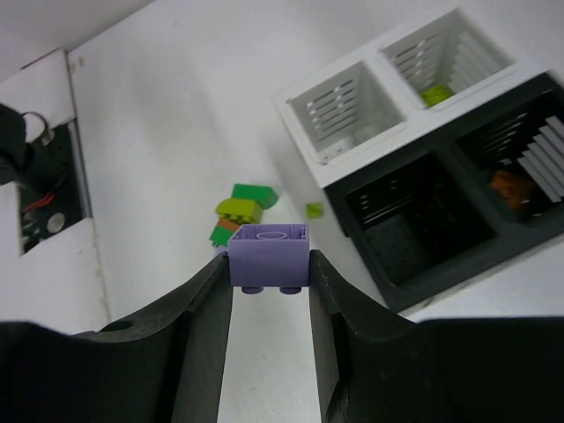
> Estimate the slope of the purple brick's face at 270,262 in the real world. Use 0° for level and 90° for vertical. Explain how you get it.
Normal (right, down, forward): x=-0.06, y=0.10, z=-0.99
Up: x=-0.28, y=-0.34, z=-0.90
Result: 29 deg
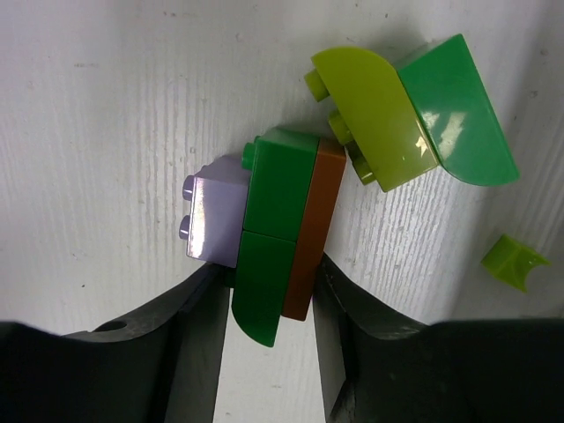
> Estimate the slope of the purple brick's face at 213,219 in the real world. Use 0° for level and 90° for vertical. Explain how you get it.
Normal (right, down, forward): x=-0.15, y=0.31, z=-0.94
Up: x=-0.09, y=0.36, z=-0.93
Result: 4 deg
